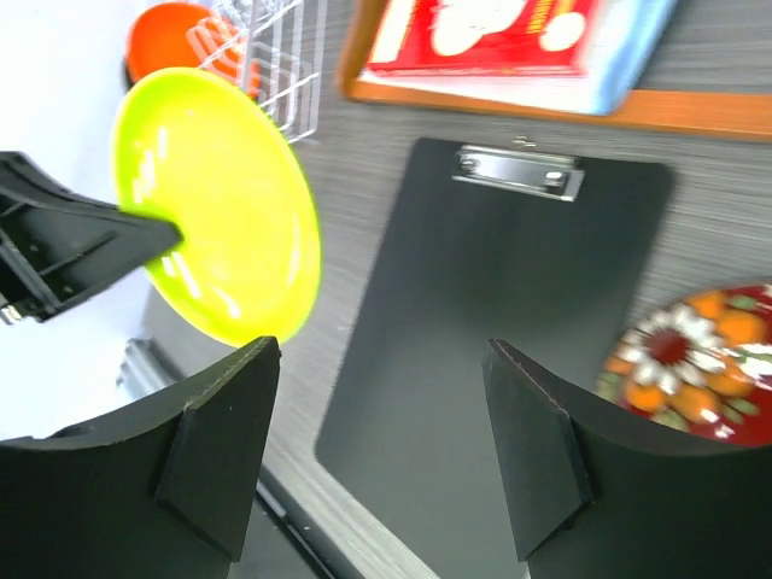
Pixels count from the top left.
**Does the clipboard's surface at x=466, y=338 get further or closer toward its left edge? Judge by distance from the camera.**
Further

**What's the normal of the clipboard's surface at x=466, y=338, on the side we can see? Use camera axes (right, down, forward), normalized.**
(-0.69, -0.12, -0.72)

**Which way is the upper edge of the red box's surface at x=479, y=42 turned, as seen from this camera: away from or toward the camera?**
Away

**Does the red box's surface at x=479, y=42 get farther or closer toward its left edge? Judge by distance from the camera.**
Farther

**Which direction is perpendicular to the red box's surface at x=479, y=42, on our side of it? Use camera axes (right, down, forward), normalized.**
(-0.70, -0.10, -0.71)

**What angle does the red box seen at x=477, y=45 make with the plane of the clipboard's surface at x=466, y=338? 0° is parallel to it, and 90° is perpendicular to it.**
1°

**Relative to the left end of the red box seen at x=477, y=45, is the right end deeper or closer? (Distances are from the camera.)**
Closer

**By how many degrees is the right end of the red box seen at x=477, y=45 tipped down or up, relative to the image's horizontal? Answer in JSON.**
{"direction": "up", "degrees": 1}

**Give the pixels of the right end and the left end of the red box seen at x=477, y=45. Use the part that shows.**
x=594, y=43 and x=367, y=47

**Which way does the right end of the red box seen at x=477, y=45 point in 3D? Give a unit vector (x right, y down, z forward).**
(0.64, 0.34, -0.69)

